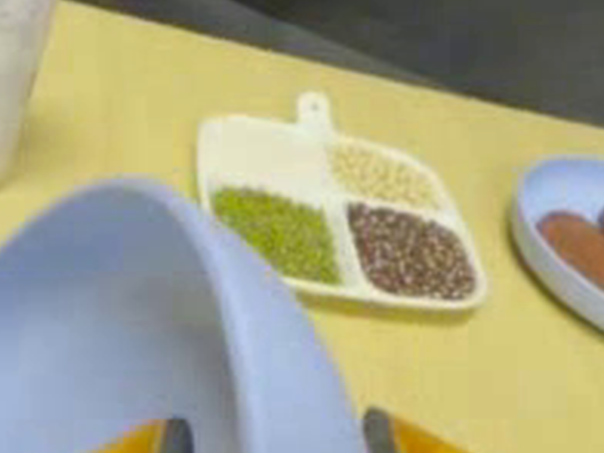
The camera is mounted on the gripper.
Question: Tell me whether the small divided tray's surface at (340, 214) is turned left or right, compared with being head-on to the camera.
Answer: right

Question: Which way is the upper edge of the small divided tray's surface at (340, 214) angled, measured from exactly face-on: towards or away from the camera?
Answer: away

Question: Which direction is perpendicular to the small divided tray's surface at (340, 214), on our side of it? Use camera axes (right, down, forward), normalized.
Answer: x=0.34, y=-0.71, z=-0.62

